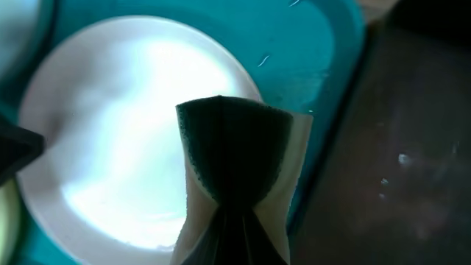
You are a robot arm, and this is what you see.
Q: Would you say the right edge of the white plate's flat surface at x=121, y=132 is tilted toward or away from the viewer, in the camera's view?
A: Toward
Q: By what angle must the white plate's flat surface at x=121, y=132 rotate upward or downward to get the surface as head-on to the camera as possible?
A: Turn it up by 5 degrees
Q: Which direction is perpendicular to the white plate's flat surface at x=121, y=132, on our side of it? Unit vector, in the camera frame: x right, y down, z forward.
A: [-0.08, 0.08, -0.99]
